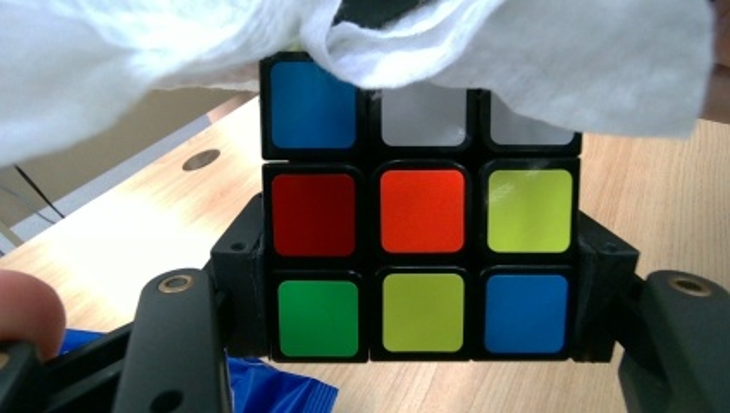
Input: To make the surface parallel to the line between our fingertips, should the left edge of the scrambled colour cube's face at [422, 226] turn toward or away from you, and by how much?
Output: Turn it 2 degrees toward me
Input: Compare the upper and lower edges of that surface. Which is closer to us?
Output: The upper edge
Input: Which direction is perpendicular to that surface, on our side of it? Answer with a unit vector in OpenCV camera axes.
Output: [-0.04, 0.12, -0.99]
